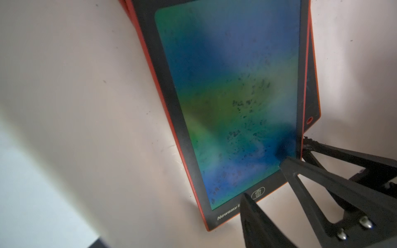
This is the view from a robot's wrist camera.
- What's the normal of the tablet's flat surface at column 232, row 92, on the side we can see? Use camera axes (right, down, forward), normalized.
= x=0.36, y=0.34, z=-0.87
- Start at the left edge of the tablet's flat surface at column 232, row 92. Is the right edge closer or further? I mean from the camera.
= further
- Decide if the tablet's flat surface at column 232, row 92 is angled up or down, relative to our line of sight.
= down
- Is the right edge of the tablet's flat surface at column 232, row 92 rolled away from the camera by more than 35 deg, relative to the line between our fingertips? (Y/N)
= N
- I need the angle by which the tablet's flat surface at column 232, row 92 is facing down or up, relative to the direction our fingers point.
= up by 7 deg
